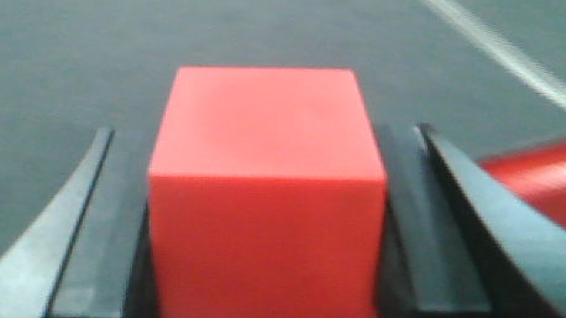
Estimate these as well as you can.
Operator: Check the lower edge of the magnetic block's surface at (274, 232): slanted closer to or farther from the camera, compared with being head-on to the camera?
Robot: farther from the camera
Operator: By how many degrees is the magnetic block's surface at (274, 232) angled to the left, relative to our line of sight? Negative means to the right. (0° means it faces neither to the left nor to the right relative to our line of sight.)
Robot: -1
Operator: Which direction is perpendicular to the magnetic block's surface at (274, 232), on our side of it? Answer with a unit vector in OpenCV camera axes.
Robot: x=0.03, y=0.53, z=-0.85
